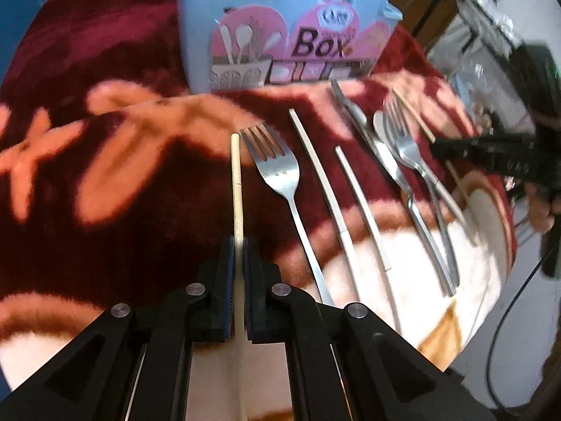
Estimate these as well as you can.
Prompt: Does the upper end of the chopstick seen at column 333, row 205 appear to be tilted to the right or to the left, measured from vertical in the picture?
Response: To the left

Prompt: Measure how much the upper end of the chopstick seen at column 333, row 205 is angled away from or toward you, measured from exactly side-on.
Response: 6° away from me

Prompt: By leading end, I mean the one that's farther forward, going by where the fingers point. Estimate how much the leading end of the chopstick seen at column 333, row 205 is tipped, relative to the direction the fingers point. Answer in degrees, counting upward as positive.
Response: 55

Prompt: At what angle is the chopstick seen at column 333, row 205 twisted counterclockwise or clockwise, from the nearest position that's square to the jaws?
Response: 21° counterclockwise

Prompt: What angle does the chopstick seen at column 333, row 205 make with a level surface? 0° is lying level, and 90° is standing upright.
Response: 1°

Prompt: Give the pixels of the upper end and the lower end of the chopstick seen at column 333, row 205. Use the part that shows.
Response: column 291, row 108 and column 365, row 304

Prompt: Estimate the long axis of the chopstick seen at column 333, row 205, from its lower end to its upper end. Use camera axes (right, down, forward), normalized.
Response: x=-0.33, y=-0.93, z=0.14

